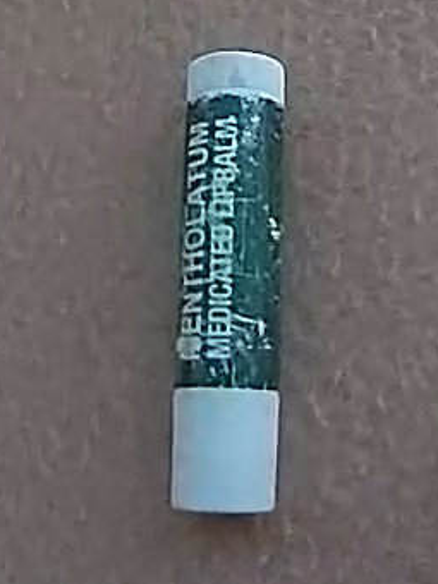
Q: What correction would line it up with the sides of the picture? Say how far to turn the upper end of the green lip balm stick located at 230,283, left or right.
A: turn it 3° left
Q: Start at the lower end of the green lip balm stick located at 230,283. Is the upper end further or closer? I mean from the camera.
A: further
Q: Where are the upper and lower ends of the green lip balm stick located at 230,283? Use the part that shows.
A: 240,50 and 220,515
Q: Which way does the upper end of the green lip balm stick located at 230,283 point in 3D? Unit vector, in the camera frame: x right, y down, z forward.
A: x=0.05, y=-0.99, z=0.13
